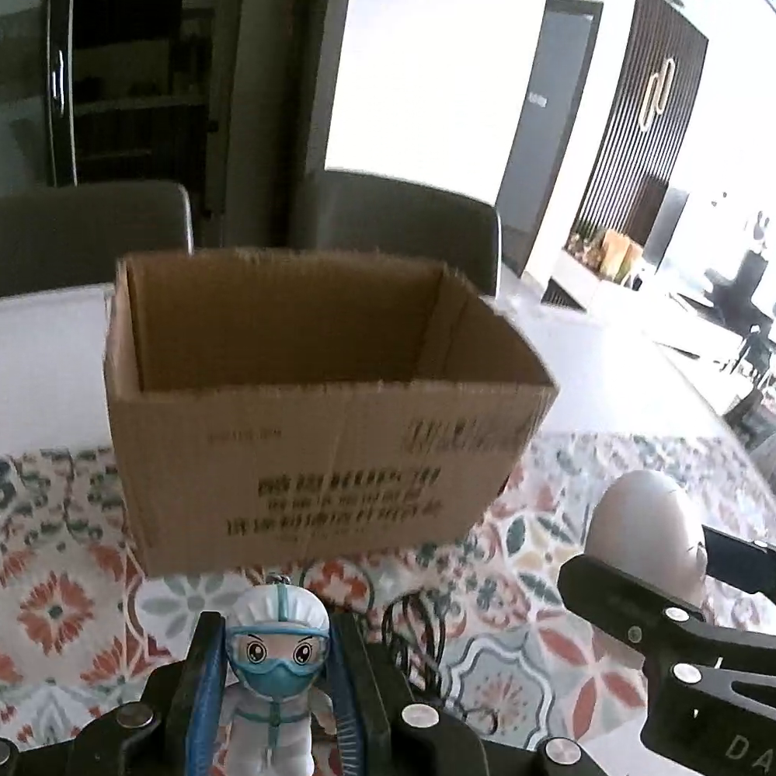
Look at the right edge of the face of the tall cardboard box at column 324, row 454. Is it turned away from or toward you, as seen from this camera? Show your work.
Normal (right, down, forward): [0.32, 0.65, -0.69]
Result: away
